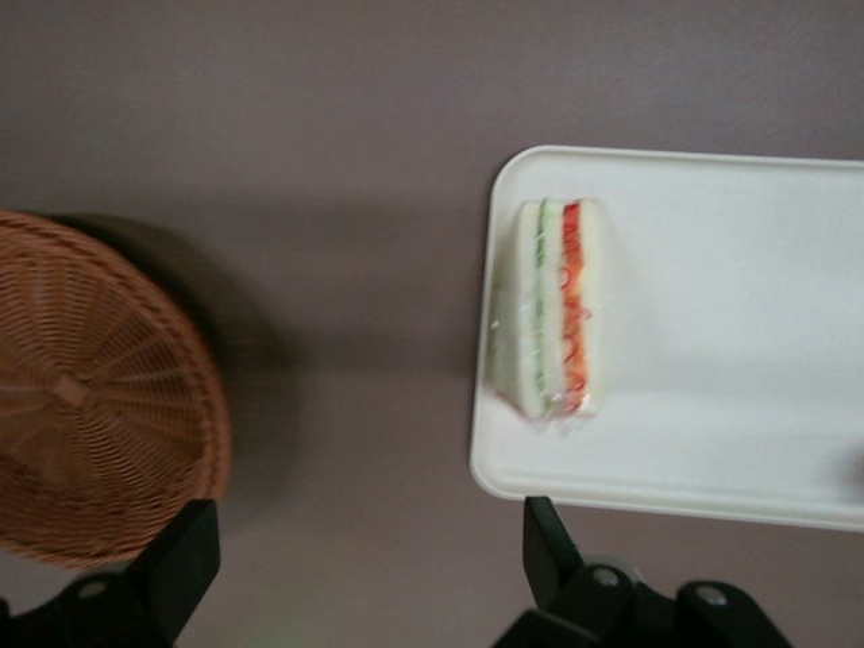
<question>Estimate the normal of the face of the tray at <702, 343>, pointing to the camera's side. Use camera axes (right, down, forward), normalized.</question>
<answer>[-0.10, 0.32, -0.94]</answer>
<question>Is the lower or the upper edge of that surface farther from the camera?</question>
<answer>Lower</answer>
